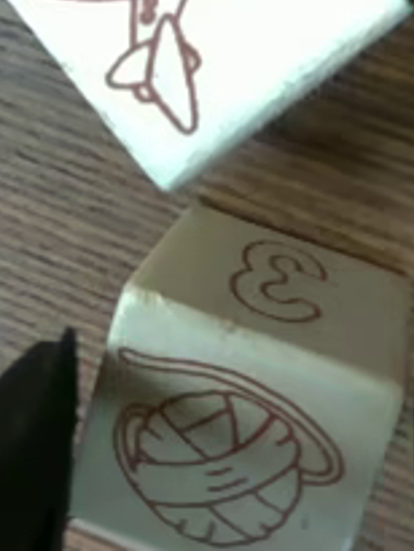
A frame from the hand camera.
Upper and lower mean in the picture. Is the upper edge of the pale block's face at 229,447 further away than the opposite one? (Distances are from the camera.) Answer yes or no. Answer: no
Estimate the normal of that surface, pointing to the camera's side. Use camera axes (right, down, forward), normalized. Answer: x=-0.18, y=0.35, z=-0.92
